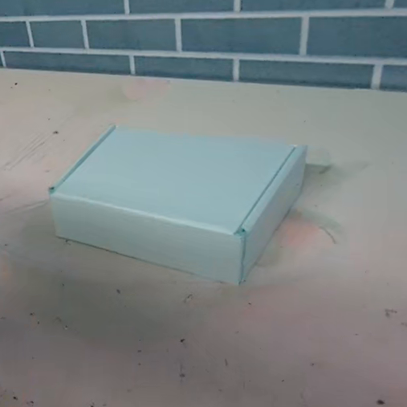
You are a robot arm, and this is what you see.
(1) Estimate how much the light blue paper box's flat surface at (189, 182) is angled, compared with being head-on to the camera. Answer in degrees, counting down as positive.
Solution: -55
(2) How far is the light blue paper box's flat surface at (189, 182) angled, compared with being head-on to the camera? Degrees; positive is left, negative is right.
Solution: 5
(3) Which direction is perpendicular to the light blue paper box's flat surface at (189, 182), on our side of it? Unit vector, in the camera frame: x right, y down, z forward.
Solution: x=-0.03, y=-0.80, z=-0.60
